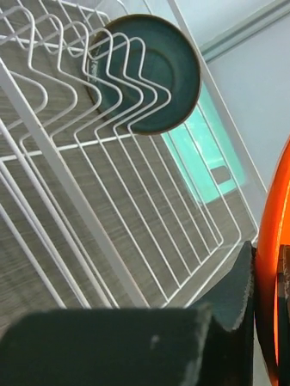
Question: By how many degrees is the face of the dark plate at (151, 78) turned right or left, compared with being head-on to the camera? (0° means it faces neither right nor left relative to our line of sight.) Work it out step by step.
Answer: Normal (right, down, forward): [-0.27, 0.11, -0.96]
Result: 14° left

